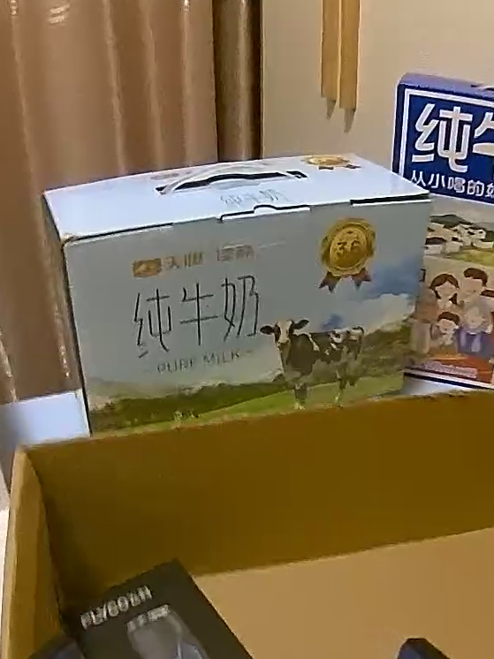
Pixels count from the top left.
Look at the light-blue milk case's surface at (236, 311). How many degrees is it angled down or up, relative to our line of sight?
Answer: 27° down
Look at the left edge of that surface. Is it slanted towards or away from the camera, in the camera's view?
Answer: towards the camera
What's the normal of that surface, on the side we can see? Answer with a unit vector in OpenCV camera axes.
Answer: [0.37, 0.45, -0.81]
